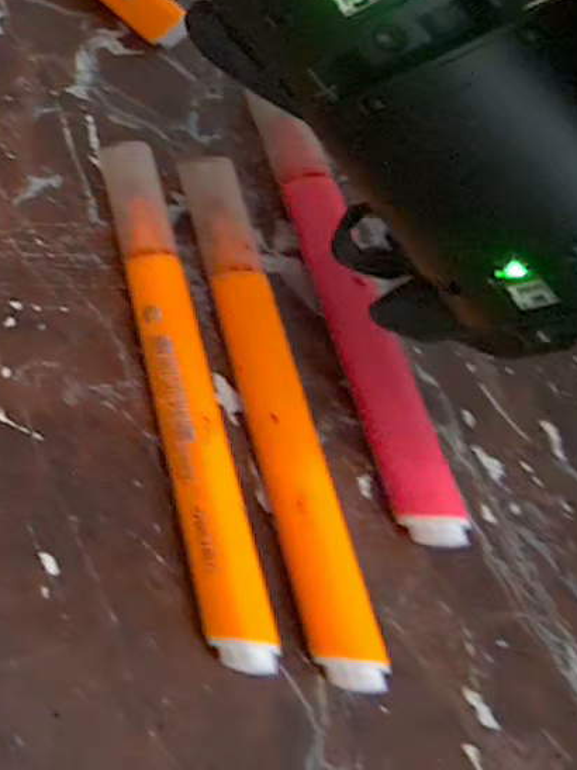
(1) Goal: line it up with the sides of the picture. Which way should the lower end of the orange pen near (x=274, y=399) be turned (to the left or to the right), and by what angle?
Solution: Turn it left by 17°.
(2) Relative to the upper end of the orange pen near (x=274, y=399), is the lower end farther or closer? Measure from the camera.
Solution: Closer.
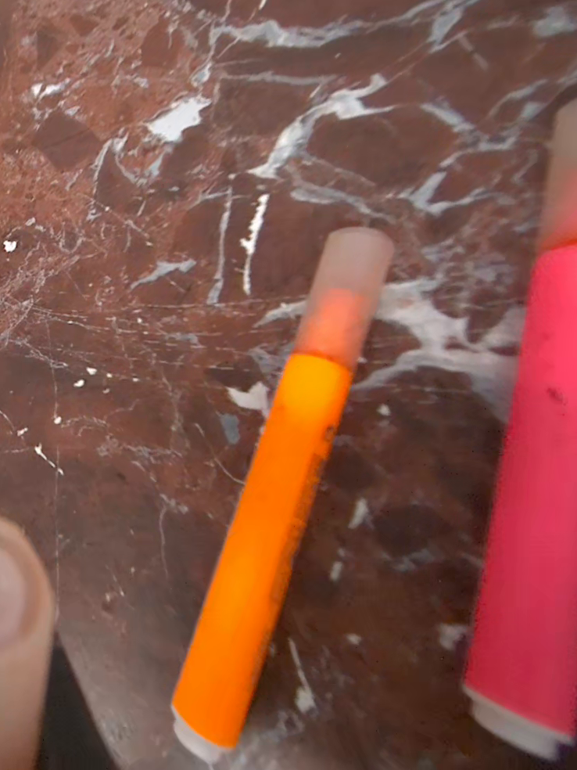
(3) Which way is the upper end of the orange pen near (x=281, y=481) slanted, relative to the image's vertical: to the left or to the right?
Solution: Right.
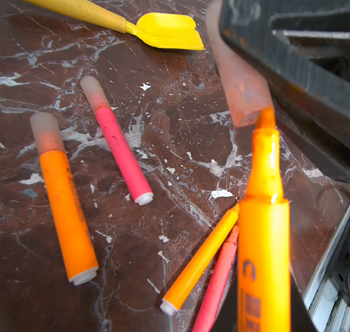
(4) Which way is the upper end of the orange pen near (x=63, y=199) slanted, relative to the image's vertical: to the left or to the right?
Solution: Left.
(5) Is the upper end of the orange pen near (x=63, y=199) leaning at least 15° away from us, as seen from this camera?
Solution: Yes.
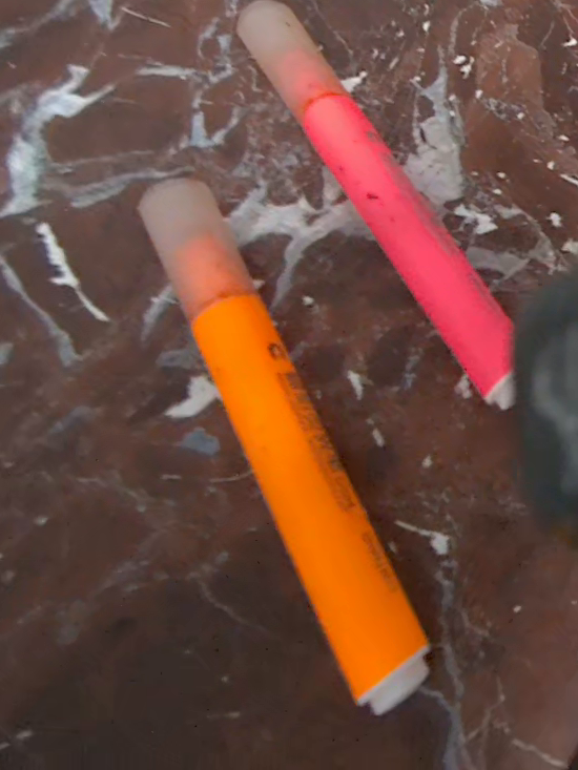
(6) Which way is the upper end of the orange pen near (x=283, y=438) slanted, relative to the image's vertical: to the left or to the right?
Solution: Left.
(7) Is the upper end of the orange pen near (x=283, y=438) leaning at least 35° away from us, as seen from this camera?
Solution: No.
